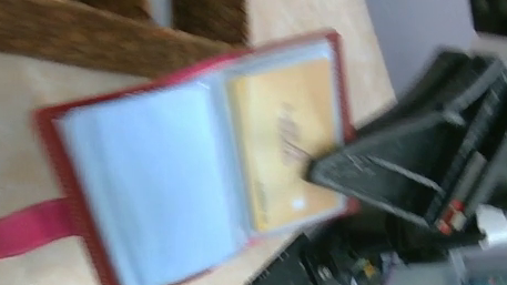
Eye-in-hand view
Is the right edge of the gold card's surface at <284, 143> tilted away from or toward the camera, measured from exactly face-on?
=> Away.
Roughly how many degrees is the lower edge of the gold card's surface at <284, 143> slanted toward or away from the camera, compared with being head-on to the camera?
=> 15 degrees away.
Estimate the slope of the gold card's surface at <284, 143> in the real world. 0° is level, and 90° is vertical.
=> 34 degrees.
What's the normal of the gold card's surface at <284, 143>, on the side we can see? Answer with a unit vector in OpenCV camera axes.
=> x=0.41, y=0.22, z=-0.88
